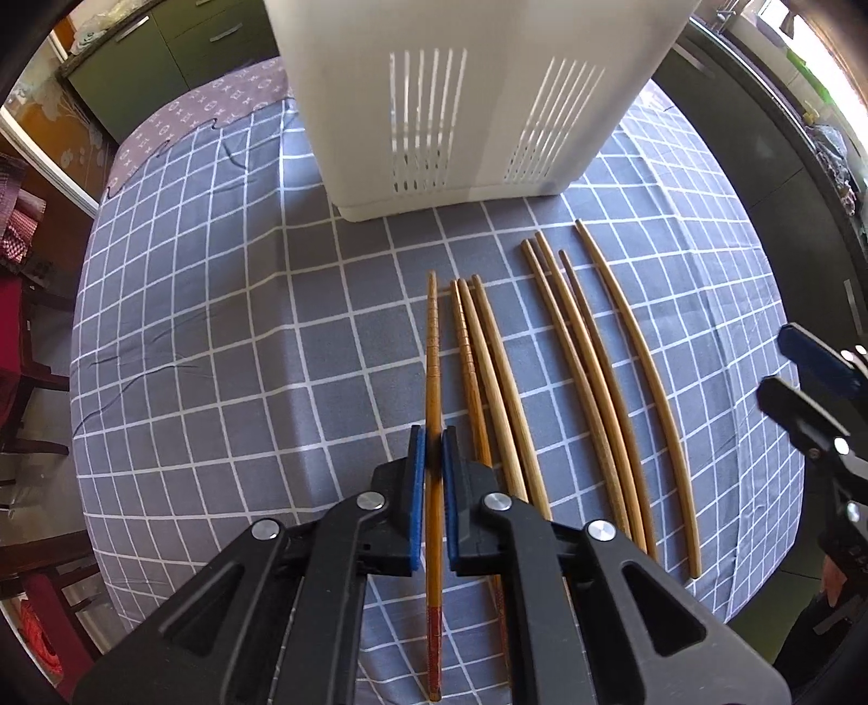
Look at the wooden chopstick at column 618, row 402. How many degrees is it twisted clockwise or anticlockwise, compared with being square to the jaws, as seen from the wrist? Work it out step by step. Ends: upper column 558, row 251; lower column 652, row 560
Axis, lower to upper (right, down, forward): x=-0.32, y=-0.93, z=0.17
Fingers: x=-0.02, y=-0.26, z=0.97
Result: 21 deg anticlockwise
